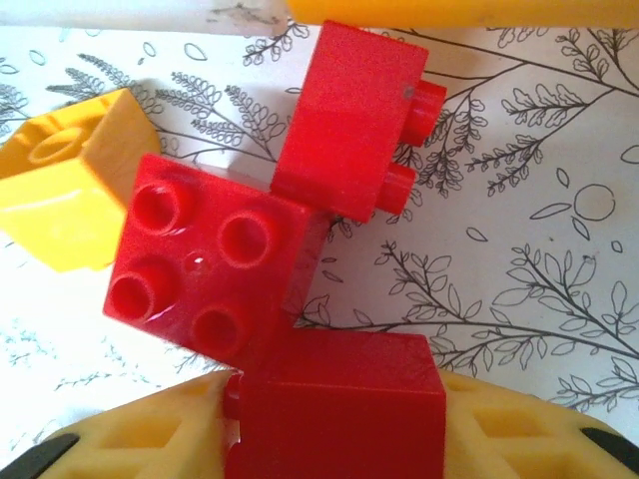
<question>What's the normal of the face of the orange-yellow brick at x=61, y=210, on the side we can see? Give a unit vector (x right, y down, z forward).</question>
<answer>[0.02, 0.69, -0.72]</answer>
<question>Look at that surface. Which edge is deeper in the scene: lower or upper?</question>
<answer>lower</answer>
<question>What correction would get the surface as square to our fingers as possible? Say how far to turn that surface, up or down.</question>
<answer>turn it up by 19 deg</answer>
